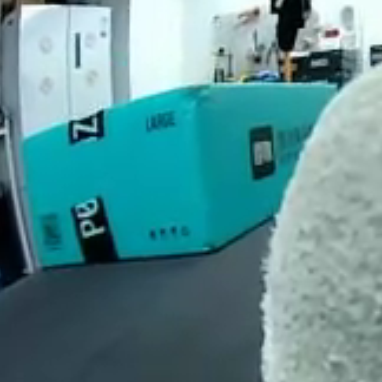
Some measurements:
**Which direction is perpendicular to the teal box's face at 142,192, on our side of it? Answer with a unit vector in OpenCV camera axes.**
x=-0.54, y=0.21, z=-0.81

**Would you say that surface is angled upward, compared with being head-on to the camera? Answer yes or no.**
No

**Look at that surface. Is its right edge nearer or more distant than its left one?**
Nearer

